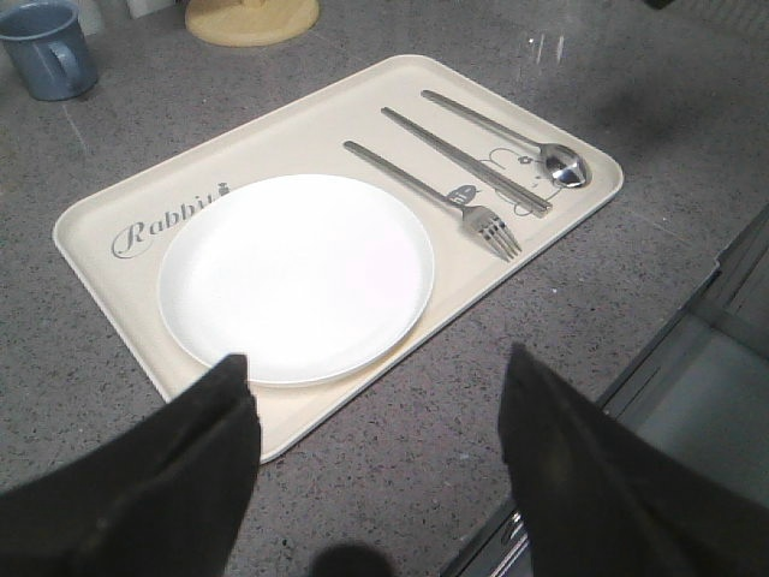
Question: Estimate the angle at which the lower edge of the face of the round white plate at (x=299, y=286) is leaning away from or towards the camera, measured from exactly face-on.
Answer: towards by 39 degrees

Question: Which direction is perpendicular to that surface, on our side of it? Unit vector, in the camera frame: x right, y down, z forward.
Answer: x=-0.04, y=-0.62, z=-0.79

